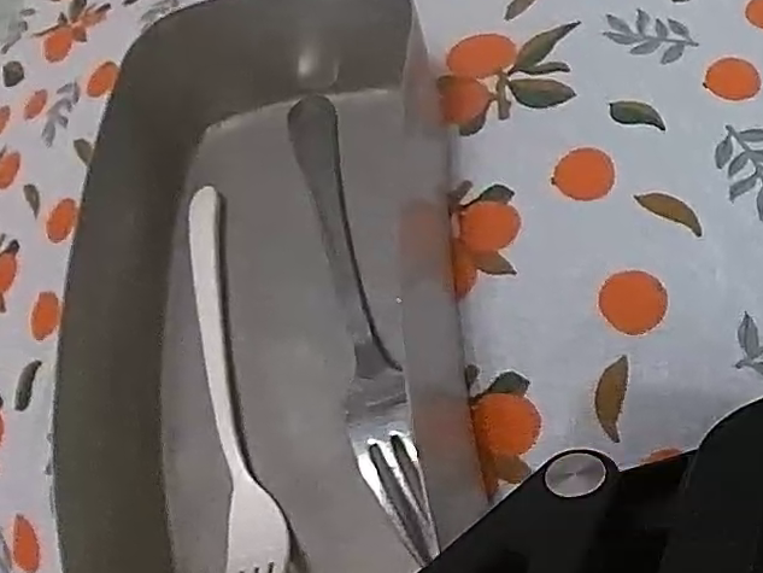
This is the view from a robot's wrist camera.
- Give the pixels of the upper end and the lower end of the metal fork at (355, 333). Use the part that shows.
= (317, 94) and (433, 562)
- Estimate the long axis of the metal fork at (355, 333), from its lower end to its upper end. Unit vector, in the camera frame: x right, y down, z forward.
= [-0.19, -0.82, 0.55]
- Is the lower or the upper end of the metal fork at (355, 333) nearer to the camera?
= The lower end.
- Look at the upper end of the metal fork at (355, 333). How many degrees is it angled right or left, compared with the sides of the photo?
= 14 degrees left.
